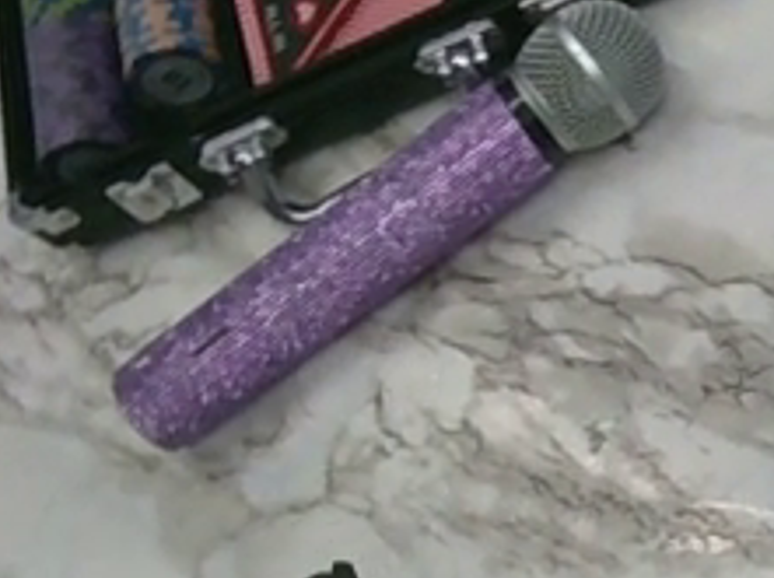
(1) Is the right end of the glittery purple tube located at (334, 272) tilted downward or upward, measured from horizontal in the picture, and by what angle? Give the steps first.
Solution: Ends: right (525, 126); left (134, 426)
Result: 37° upward
